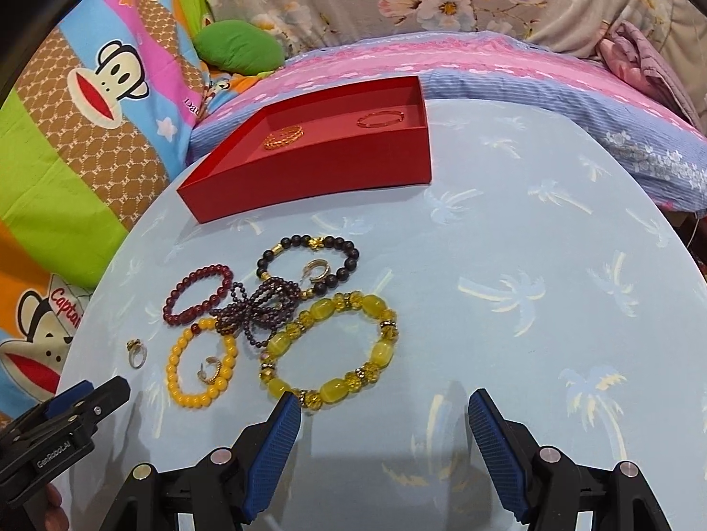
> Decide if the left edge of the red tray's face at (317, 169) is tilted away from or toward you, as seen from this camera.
away
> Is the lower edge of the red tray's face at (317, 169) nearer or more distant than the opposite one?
more distant
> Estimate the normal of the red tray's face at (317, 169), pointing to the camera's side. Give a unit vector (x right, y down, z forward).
[-0.12, 0.76, -0.64]
